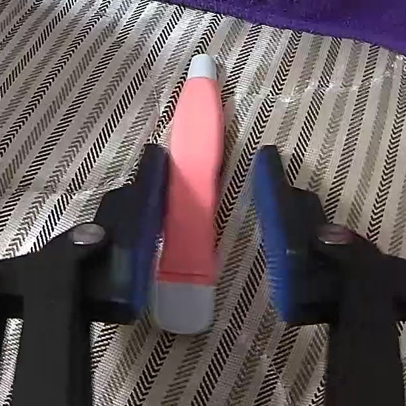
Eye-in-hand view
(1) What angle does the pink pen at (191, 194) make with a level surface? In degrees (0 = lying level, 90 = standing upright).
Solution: 1 degree
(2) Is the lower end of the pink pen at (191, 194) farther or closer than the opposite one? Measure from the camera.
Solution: closer
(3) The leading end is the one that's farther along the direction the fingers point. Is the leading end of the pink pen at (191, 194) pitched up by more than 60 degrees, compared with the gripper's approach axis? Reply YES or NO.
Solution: NO
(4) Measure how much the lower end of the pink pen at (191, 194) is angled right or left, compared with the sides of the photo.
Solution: 5 degrees left
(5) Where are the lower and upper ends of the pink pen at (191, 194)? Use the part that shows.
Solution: (180, 333) and (203, 54)
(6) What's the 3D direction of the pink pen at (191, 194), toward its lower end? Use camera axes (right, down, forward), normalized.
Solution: [-0.07, 0.97, -0.25]
